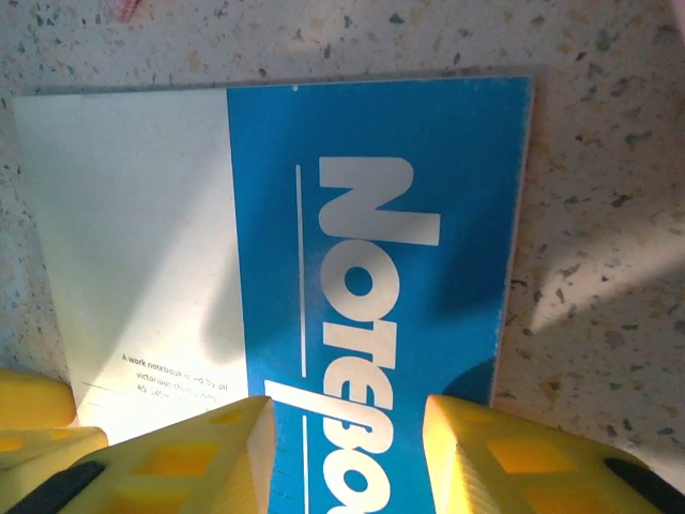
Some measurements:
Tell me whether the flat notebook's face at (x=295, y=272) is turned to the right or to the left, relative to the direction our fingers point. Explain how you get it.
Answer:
Normal (right, down, forward): x=-0.43, y=0.25, z=-0.87
Fingers: x=0.01, y=-0.43, z=0.90
Result: Left.
